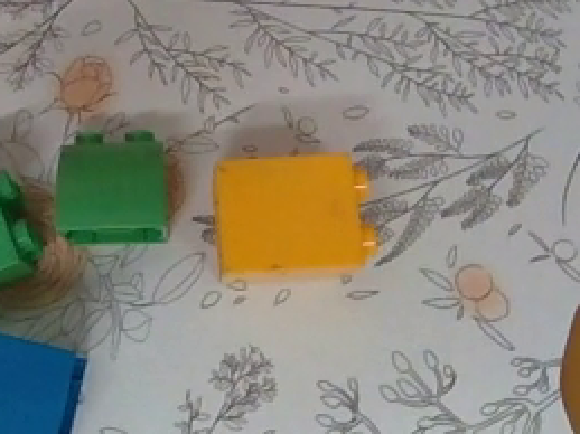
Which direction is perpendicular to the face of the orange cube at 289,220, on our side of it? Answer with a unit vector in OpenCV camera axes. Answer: x=0.11, y=-0.18, z=-0.98
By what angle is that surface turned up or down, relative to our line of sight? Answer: 10° up
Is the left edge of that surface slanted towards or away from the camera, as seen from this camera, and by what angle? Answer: 6° towards the camera
